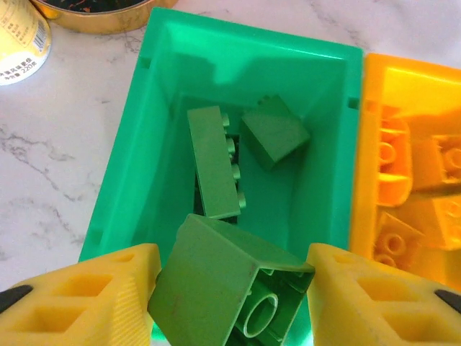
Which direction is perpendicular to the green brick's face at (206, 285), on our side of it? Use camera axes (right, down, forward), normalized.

x=-0.52, y=-0.36, z=-0.77

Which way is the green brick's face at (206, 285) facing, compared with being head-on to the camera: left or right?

Left

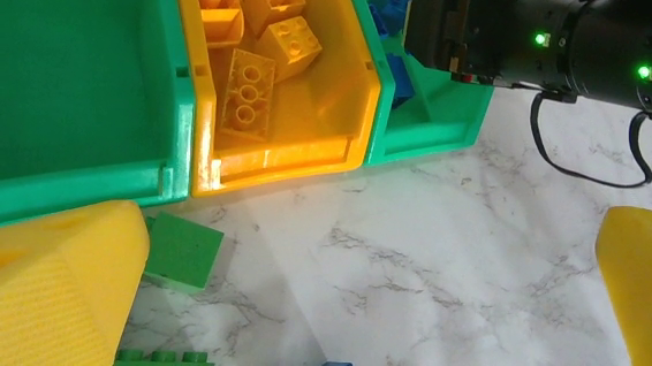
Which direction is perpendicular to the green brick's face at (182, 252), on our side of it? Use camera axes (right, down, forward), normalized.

x=0.43, y=-0.28, z=-0.86

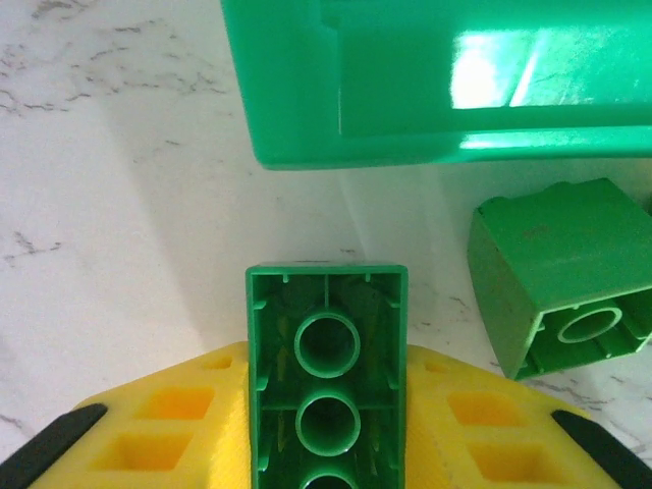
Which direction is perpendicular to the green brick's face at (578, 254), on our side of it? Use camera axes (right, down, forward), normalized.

x=-0.19, y=-0.68, z=-0.71

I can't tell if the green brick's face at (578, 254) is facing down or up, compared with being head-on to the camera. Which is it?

Up

